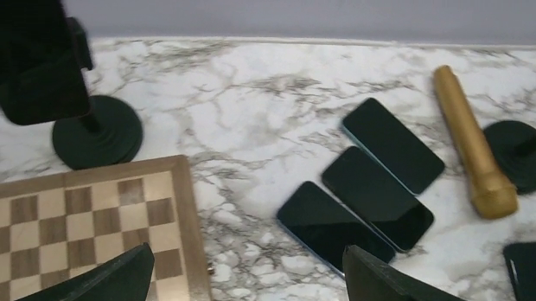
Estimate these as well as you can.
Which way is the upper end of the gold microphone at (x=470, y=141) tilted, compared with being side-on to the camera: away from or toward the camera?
away

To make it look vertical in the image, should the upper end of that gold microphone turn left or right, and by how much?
turn it right by 24 deg

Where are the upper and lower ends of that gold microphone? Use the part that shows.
(x=438, y=68) and (x=503, y=216)

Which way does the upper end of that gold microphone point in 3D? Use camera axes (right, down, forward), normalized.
x=-0.13, y=-0.83, z=0.55

